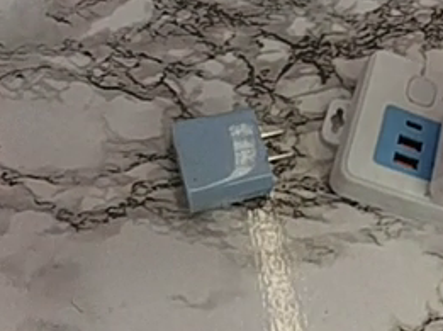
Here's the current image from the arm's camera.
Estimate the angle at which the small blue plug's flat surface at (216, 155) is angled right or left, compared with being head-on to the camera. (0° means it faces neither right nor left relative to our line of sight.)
3° right
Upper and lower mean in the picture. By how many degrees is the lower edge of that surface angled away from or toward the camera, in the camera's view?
20° toward
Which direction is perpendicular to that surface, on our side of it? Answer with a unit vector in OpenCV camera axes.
(0.05, -0.33, -0.94)
